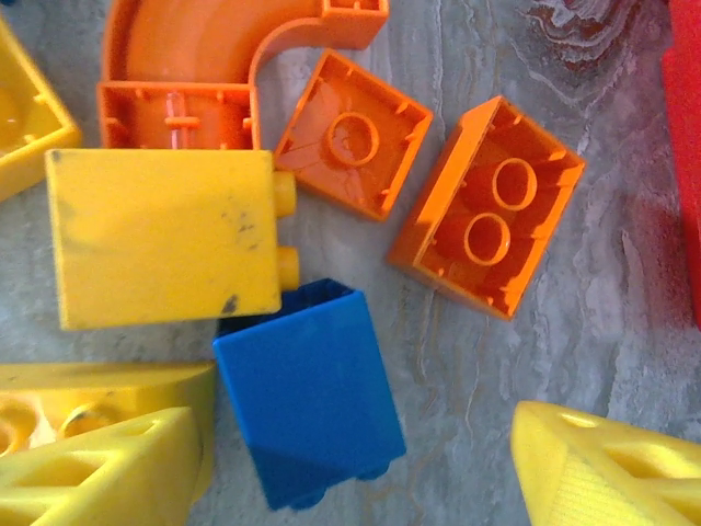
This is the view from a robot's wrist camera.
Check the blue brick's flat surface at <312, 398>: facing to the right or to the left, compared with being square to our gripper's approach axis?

Right

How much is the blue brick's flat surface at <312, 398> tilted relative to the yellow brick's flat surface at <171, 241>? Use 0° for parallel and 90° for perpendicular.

2°

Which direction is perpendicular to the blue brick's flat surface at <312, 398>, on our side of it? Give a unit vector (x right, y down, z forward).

x=0.26, y=0.04, z=-0.96

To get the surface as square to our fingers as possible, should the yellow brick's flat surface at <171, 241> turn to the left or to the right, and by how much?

Turn it left by 17°

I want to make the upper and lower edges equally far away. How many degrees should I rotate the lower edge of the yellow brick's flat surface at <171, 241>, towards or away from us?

Turn it towards us by 2°

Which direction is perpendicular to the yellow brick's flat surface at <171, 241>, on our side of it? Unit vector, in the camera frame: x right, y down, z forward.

x=0.26, y=0.07, z=-0.96

